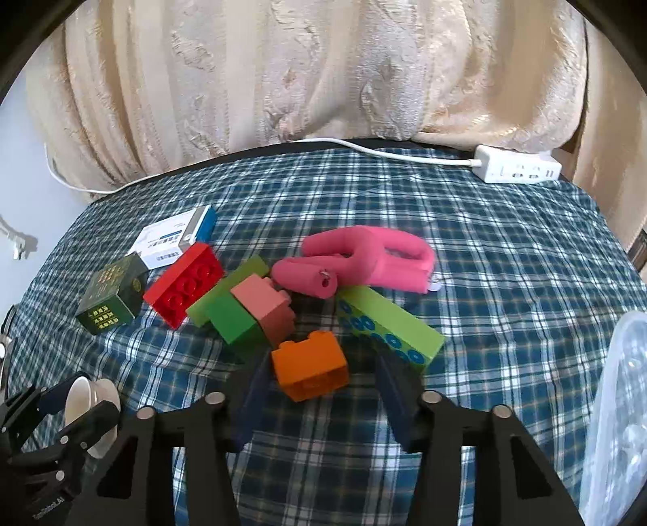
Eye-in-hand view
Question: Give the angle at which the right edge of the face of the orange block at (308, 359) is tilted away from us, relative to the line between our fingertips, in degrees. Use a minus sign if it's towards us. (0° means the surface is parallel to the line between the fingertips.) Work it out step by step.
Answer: Normal (right, down, forward): x=-0.10, y=-0.68, z=-0.72
Line between the fingertips: x=1.00, y=0.00, z=0.00
Result: -6

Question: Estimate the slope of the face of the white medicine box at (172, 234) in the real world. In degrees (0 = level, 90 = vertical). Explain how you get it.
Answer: Normal (right, down, forward): x=-0.13, y=-0.69, z=-0.71
Up: x=-0.11, y=-0.69, z=-0.71
Result: 1 degree

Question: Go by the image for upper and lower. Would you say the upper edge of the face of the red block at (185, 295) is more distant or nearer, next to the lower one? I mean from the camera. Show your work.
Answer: Normal (right, down, forward): x=0.85, y=0.24, z=-0.46
Result: nearer

